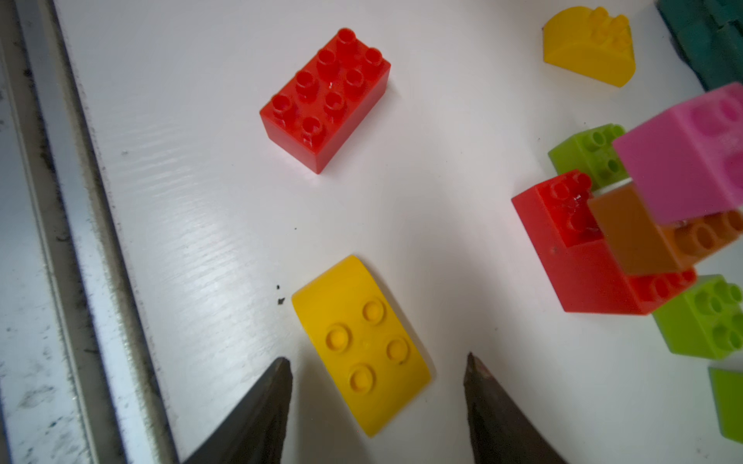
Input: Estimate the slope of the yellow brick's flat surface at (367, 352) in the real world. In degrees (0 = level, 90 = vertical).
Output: 2 degrees
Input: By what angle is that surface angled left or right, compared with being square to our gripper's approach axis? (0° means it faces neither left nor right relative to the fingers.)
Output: Right by 13 degrees
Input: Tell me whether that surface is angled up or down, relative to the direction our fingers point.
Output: Up
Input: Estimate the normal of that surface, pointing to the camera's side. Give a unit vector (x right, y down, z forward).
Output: [0.15, -0.22, -0.96]
